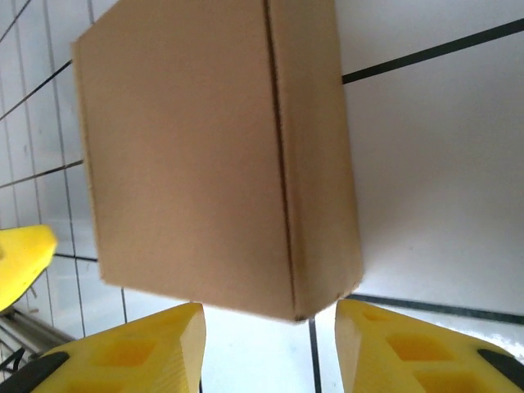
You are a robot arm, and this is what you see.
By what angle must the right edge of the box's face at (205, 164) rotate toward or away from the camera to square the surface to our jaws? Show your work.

Normal (right, down, forward): x=-0.62, y=0.07, z=-0.78
Line between the fingertips: x=1.00, y=-0.02, z=-0.01
Result: turn it away from the camera by 37°

